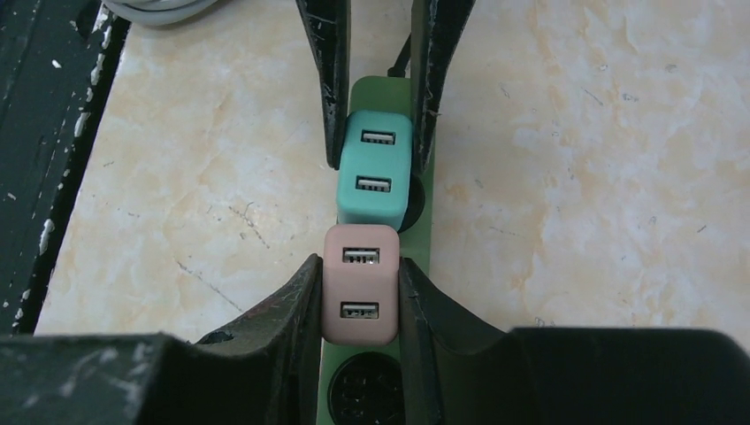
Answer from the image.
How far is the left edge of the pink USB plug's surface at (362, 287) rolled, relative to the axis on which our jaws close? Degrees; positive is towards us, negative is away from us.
1

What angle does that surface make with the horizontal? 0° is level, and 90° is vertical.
3 degrees.

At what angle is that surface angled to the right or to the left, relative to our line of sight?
0 degrees.

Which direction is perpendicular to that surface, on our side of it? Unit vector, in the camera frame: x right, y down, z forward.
[0.03, -0.21, -0.98]

